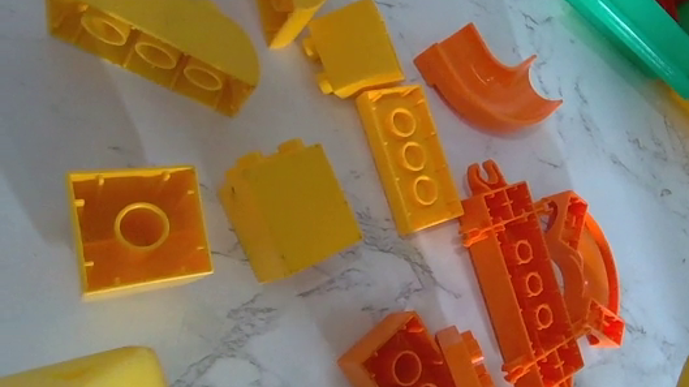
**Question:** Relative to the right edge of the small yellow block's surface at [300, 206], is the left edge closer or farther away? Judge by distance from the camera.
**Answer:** closer

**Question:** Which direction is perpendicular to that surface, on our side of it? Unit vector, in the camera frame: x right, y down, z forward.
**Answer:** (0.43, -0.24, -0.87)

